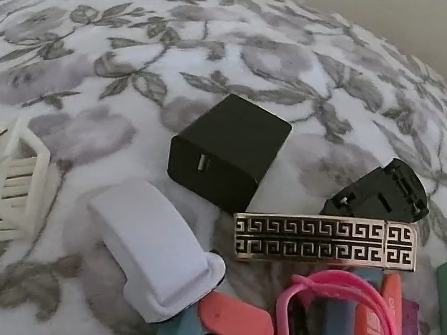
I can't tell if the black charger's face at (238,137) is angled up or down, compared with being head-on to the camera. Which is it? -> Up
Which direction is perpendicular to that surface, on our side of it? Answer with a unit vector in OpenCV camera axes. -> (0.25, -0.66, -0.71)
